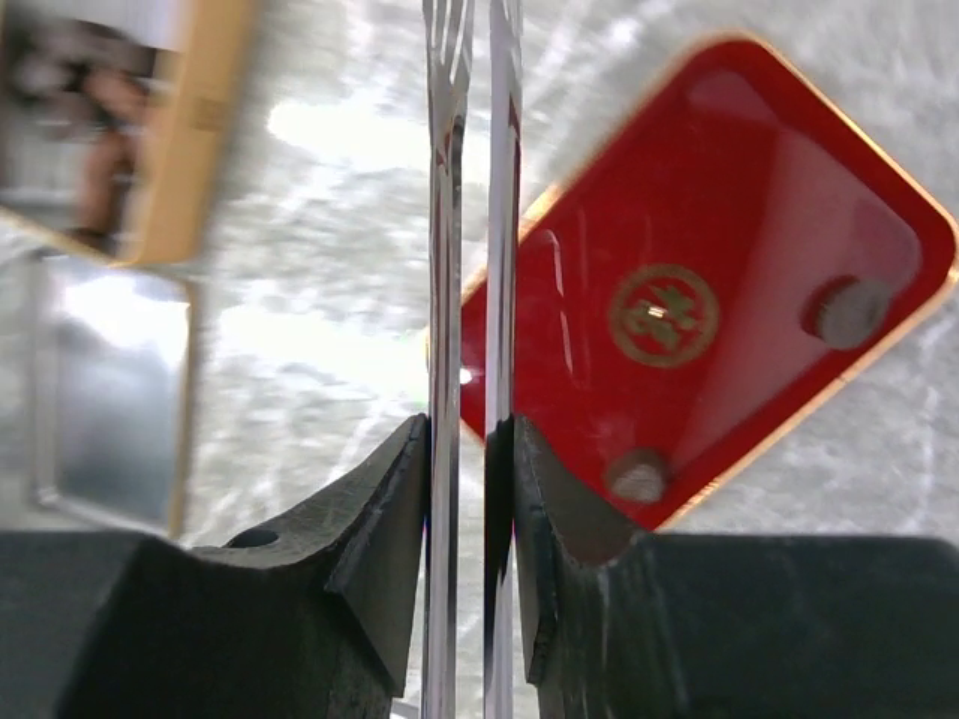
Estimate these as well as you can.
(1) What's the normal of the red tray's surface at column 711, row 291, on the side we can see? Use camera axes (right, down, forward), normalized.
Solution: x=-0.21, y=0.21, z=-0.95
